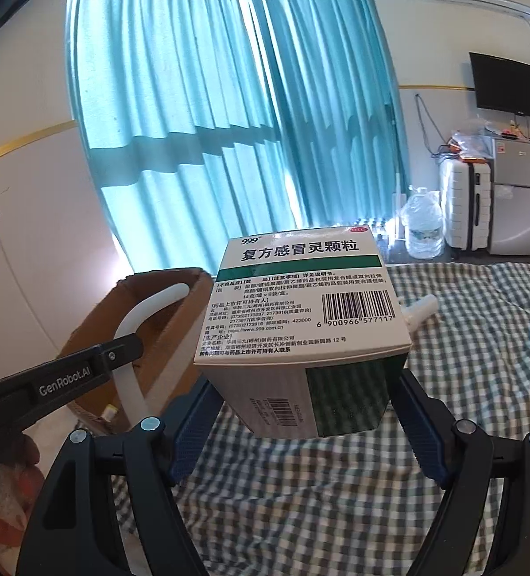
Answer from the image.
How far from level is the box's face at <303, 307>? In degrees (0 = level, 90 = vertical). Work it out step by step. Normal (right, down, forward): x=-0.25, y=-0.66, z=-0.71
Up: x=-0.30, y=-0.80, z=-0.52
Result: 14°.
